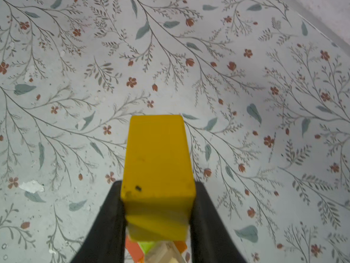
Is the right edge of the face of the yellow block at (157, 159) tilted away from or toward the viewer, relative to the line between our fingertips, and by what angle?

Toward by 1°.

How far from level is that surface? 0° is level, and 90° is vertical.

37°.

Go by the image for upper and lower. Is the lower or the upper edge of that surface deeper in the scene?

Upper.

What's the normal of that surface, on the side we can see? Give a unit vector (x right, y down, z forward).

[0.05, -0.65, -0.76]

